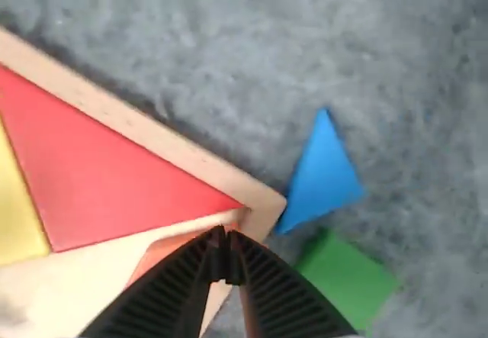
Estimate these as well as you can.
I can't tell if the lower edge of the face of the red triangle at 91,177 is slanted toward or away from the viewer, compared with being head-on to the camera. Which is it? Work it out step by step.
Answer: Normal (right, down, forward): [0.05, 0.17, -0.98]
Result: away
